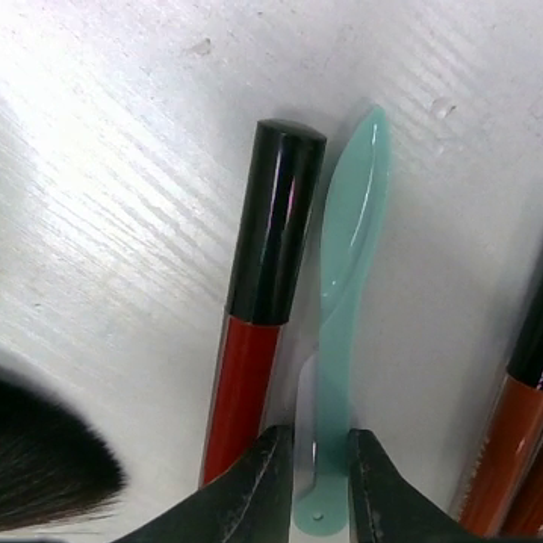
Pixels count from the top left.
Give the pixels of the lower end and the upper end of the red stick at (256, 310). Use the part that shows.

(218, 487) and (296, 125)

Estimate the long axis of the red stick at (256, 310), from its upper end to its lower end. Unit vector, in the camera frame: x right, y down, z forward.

[-0.21, 0.91, 0.35]

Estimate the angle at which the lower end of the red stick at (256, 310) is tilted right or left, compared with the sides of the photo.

left by 12 degrees

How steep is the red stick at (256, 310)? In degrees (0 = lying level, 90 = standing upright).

1 degree

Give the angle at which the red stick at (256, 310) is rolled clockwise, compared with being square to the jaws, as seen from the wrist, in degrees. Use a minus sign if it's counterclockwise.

16

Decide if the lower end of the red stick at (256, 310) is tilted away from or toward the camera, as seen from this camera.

away

